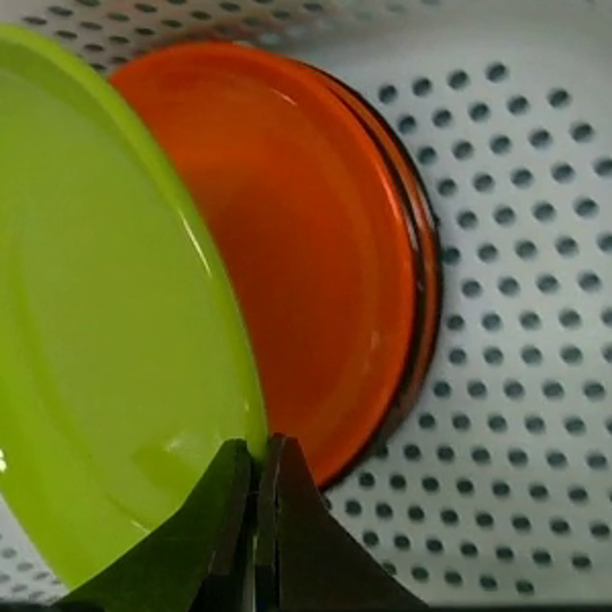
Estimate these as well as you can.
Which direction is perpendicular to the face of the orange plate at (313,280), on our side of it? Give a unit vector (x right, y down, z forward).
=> (-0.53, 0.05, -0.85)
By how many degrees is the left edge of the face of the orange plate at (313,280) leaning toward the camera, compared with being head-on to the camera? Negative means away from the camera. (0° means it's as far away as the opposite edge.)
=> -31
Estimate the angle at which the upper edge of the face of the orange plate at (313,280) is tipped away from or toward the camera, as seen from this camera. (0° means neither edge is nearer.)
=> 1 degree toward the camera
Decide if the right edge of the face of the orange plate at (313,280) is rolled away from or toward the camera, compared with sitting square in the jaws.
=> toward the camera
